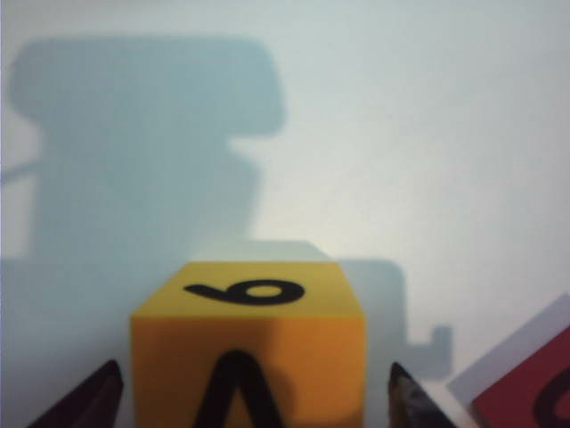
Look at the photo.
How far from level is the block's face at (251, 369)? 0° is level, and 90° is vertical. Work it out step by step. Normal (right, down, forward): [0.01, 0.08, -1.00]
Up: [-0.01, 0.12, -0.99]
Result: 3 degrees.
